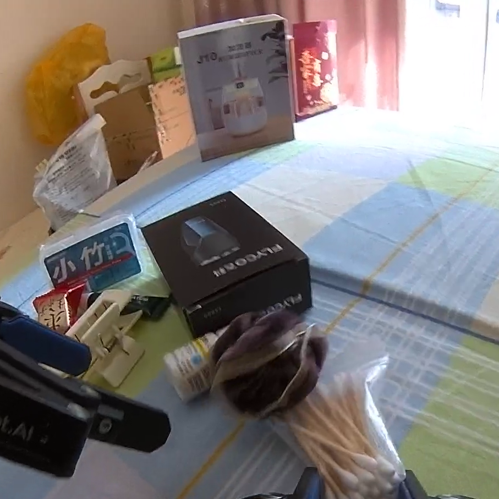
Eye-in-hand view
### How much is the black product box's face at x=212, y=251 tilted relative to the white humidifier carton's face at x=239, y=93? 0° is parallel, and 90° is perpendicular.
90 deg

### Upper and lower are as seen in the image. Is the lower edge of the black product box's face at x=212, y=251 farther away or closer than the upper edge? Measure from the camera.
closer

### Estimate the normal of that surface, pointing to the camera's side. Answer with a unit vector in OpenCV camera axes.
[-0.20, -0.83, -0.52]

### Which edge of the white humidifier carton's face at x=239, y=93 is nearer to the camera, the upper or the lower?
the upper edge

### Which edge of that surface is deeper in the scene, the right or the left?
the right edge

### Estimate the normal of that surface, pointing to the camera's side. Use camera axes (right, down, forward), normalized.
[0.19, 0.49, -0.85]

